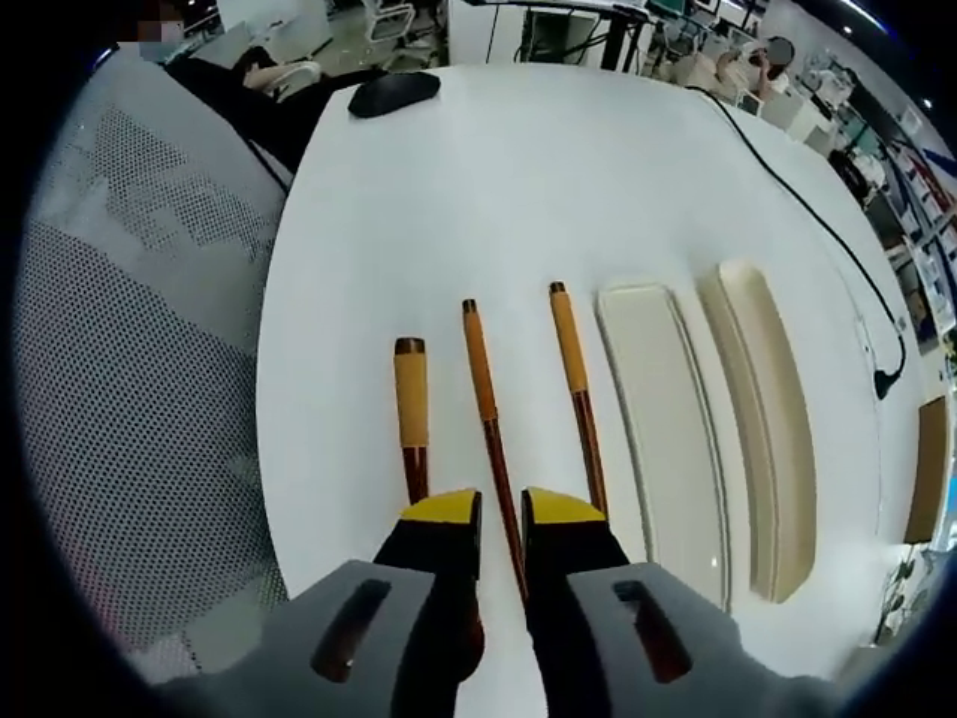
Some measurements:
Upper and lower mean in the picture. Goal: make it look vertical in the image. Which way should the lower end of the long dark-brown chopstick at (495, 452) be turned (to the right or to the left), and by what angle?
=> turn it 11 deg to the left
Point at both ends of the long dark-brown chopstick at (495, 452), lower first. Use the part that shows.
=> (526, 601) and (467, 299)
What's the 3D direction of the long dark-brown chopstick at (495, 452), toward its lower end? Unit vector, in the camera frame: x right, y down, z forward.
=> (0.17, 0.94, -0.30)
